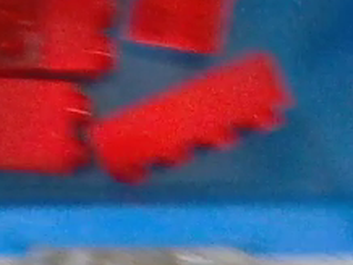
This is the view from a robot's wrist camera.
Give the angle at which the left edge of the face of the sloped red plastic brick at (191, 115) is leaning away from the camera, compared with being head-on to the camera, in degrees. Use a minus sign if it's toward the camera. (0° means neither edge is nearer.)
-8
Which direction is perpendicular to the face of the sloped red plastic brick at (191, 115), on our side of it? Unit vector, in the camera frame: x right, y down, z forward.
(0.11, -0.06, -0.99)
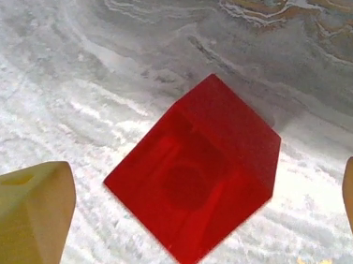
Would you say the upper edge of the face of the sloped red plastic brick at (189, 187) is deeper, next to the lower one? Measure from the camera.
no
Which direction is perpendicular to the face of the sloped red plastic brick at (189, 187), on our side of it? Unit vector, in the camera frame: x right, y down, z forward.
(-0.31, 0.21, -0.93)
